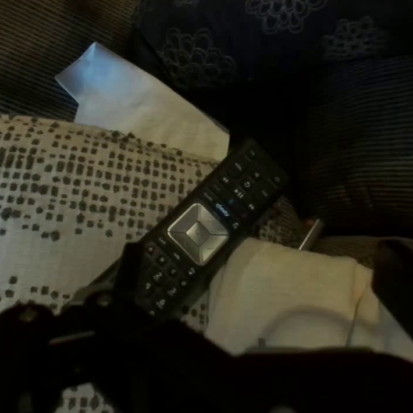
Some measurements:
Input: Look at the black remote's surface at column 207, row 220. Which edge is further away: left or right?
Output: right
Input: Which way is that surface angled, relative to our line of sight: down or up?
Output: up
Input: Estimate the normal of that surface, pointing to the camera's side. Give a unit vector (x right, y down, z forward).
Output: [0.33, -0.29, -0.90]
